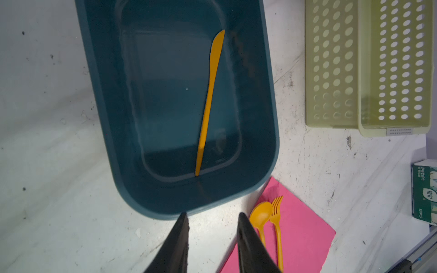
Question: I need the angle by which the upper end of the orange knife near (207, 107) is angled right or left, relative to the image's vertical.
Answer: 9 deg right.

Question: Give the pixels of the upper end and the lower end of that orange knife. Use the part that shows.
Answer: (219, 29) and (197, 176)

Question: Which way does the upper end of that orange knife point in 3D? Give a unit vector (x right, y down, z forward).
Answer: x=0.16, y=-0.99, z=0.06

